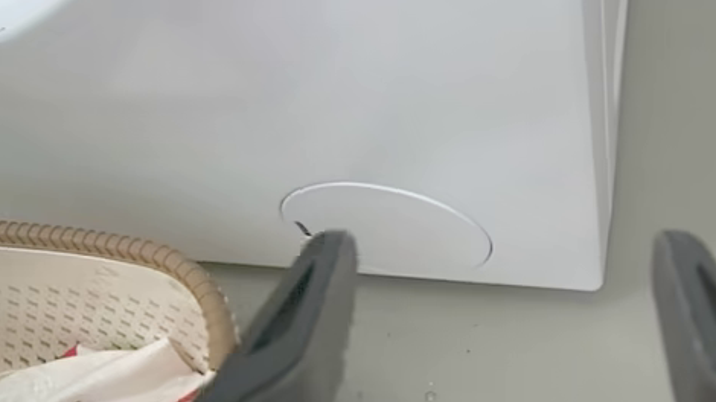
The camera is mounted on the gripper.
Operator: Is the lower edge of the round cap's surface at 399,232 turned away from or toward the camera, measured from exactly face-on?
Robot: Away.
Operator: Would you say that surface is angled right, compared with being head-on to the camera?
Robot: Nope.
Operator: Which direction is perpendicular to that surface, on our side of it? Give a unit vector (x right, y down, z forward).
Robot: x=-0.22, y=0.86, z=-0.46
